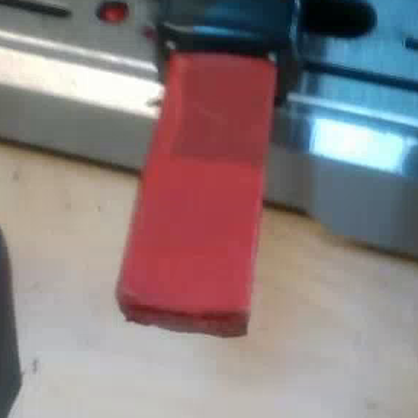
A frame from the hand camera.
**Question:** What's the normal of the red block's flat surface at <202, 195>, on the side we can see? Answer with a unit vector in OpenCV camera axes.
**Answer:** x=-0.06, y=-0.49, z=-0.87

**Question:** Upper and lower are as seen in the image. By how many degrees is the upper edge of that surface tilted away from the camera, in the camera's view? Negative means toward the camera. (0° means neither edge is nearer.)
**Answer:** 30

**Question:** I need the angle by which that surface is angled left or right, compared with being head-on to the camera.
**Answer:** Left by 4 deg

